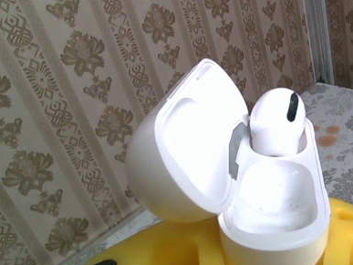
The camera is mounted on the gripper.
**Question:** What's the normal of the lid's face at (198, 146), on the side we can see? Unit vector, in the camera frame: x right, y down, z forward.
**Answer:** (0.74, -0.50, -0.45)

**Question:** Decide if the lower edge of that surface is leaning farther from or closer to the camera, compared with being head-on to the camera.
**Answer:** closer to the camera

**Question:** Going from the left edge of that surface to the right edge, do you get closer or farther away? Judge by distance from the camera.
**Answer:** farther away

